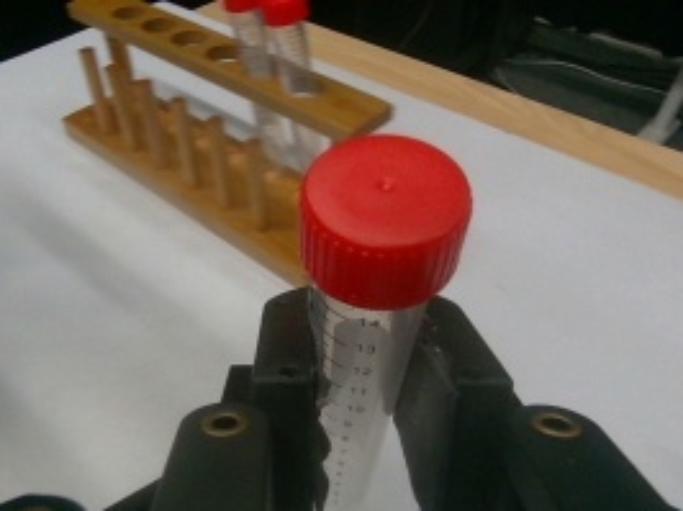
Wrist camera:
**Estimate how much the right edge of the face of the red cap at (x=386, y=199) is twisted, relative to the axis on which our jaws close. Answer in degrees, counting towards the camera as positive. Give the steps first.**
Normal (right, down, forward): x=0.06, y=-0.62, z=-0.78
Line between the fingertips: x=1.00, y=0.01, z=0.08
Result: 1

